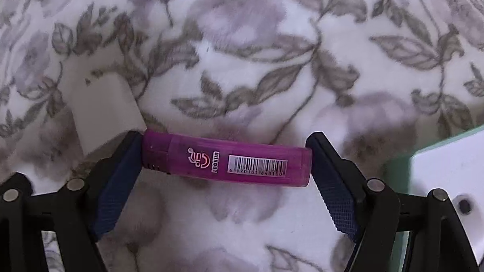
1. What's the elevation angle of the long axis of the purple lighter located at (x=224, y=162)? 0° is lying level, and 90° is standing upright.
5 degrees
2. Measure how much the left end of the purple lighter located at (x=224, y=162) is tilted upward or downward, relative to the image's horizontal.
up by 7 degrees
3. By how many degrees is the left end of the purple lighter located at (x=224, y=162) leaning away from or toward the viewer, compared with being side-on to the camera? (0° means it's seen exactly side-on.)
away by 4 degrees
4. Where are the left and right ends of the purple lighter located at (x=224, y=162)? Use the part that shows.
(x=138, y=146) and (x=311, y=169)
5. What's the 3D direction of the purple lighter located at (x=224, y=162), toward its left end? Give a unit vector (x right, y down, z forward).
[-0.99, -0.12, 0.01]
